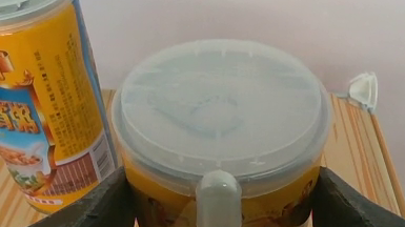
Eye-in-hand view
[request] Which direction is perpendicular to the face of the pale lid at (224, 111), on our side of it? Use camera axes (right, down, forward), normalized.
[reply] [-0.03, -0.68, -0.73]
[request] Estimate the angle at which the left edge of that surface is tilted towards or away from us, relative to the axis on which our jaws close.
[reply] Towards by 1 deg.
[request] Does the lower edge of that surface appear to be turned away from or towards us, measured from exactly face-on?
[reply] Towards.
